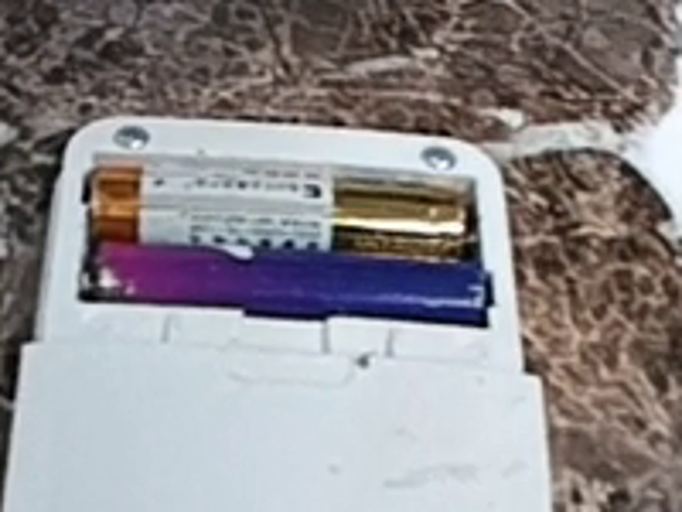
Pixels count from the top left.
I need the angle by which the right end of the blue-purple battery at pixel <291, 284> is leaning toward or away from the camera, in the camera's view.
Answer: 4° away
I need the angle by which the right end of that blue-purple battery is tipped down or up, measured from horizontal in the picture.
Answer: 4° down
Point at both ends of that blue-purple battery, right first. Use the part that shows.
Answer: <489, 301> and <93, 273>
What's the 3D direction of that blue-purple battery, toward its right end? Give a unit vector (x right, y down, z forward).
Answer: x=0.99, y=0.07, z=0.10
